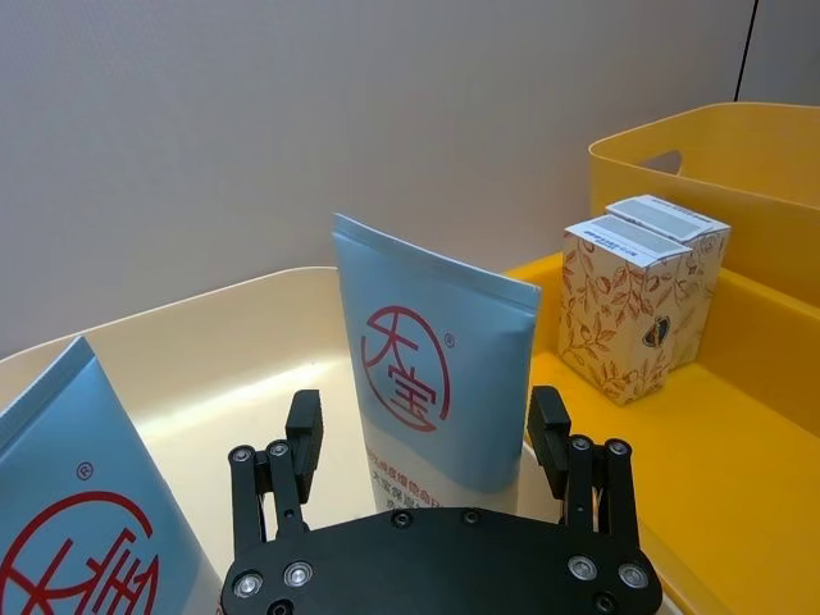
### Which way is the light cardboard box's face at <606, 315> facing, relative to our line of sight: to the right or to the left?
left

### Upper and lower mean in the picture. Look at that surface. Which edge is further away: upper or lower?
lower

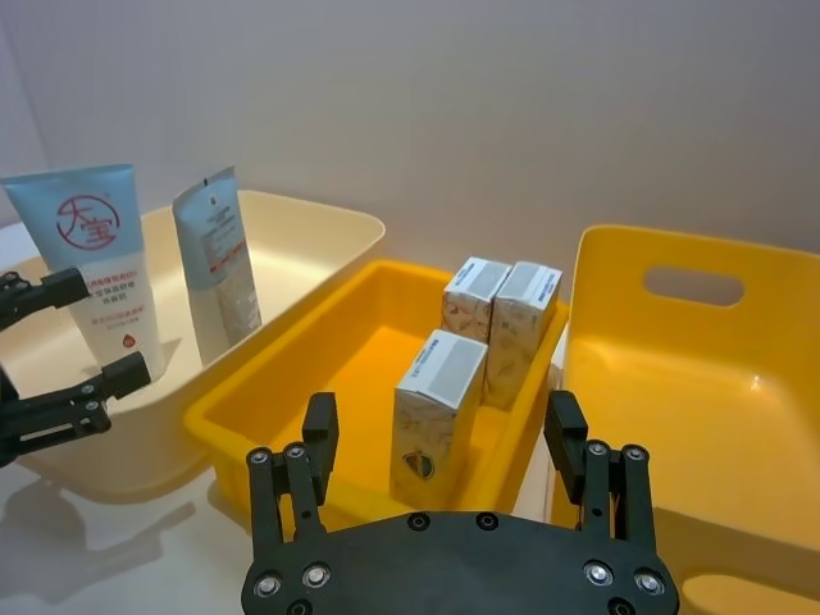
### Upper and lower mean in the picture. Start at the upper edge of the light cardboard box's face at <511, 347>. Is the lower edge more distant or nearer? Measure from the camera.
more distant

